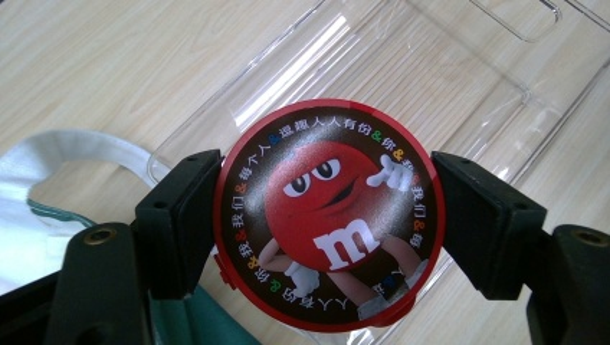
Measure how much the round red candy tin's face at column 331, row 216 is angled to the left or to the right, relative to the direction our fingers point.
Left by 1 deg.
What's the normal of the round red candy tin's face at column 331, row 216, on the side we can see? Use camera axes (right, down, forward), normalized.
x=-0.01, y=-0.16, z=-0.99
